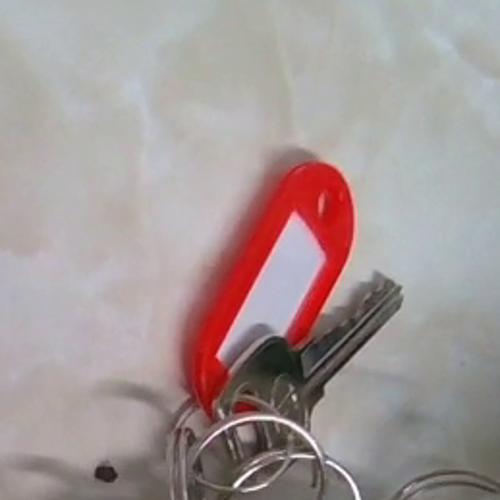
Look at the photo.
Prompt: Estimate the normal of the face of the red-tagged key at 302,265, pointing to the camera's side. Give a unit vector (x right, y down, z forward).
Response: (0.70, 0.03, -0.71)

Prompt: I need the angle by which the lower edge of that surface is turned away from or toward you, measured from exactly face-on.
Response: Away from me by 4°.

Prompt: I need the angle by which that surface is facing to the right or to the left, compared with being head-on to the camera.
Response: To the right by 48°.

